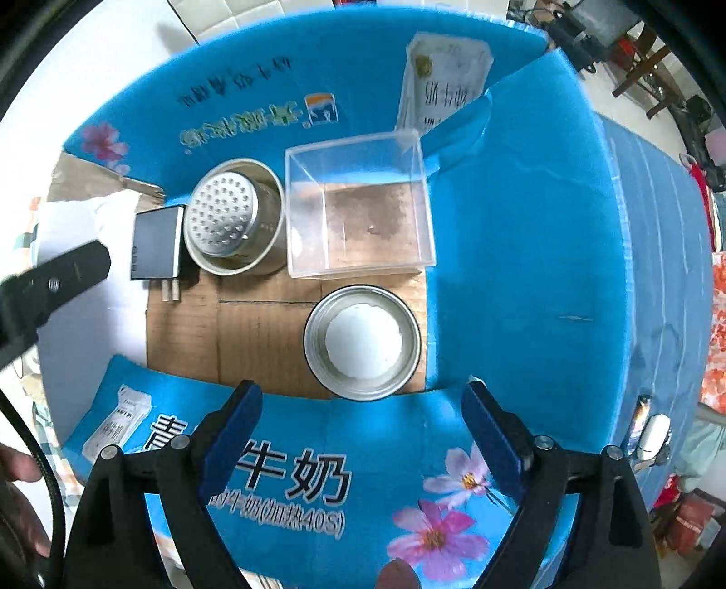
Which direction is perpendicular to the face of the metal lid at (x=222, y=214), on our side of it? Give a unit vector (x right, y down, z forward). x=-0.08, y=0.06, z=-0.99
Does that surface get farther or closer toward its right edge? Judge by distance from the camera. Closer
